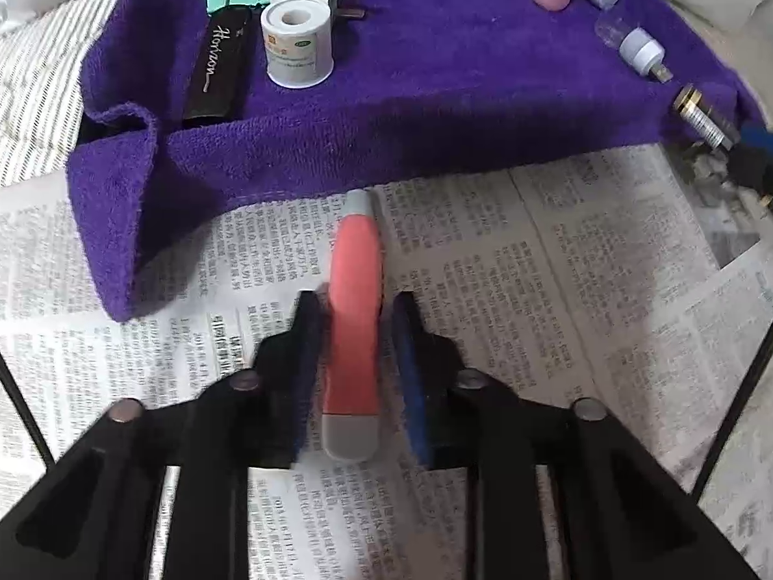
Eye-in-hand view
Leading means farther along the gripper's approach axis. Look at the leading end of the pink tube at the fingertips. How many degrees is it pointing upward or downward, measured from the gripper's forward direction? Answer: 47° upward
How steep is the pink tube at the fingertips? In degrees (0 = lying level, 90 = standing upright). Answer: 2°
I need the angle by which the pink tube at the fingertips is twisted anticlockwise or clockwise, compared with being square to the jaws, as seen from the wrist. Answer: 2° clockwise
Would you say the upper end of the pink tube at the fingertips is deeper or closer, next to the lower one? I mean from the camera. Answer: deeper
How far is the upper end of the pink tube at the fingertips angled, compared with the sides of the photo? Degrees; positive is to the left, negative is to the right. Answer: -2
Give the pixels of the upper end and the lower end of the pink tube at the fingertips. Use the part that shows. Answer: (357, 189) and (350, 462)
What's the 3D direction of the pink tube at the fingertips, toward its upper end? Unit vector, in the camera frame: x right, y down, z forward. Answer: x=0.00, y=-0.97, z=0.26
